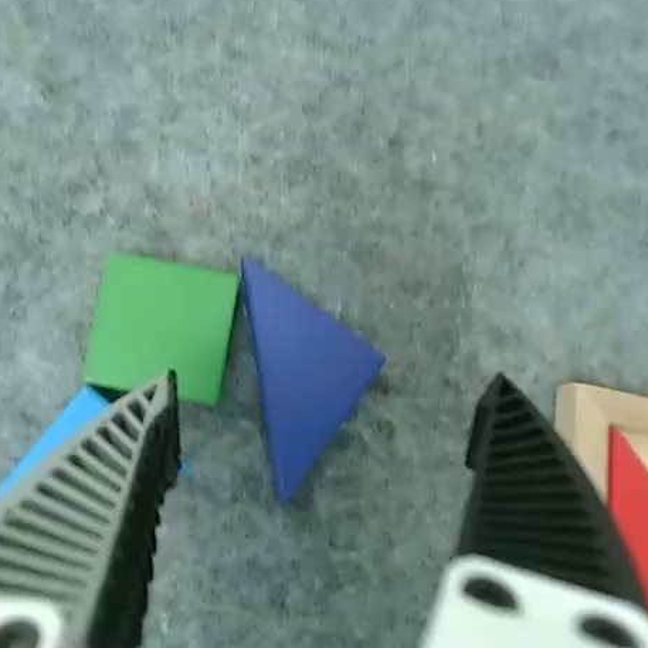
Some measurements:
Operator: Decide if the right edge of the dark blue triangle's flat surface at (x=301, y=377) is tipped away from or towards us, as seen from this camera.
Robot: Away.
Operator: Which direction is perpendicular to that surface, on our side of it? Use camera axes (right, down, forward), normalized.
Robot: (0.21, -0.20, -0.96)
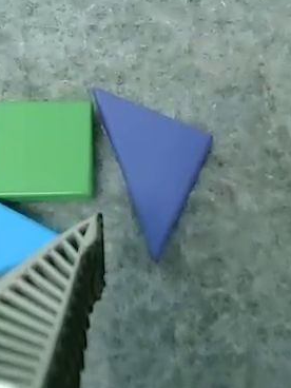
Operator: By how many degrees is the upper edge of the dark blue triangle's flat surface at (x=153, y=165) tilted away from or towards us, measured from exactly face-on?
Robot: 21° away.
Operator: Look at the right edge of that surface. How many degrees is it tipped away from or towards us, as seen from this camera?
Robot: 0°.
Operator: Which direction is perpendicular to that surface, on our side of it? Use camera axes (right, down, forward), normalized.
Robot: (-0.01, -0.29, -0.96)
